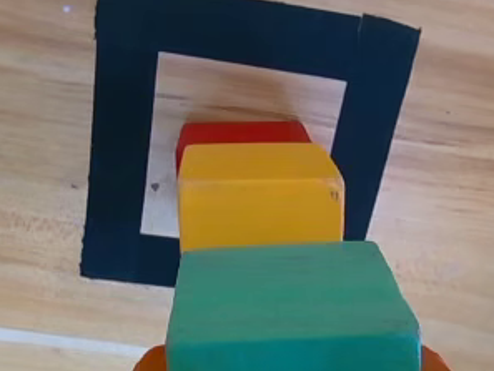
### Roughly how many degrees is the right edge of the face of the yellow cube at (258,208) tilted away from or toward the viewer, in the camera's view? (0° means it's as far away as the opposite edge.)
3 degrees away

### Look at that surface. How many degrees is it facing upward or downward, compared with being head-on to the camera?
15 degrees down

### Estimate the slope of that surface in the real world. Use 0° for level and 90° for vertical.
2 degrees

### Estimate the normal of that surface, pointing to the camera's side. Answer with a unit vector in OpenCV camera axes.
x=0.04, y=0.23, z=-0.97

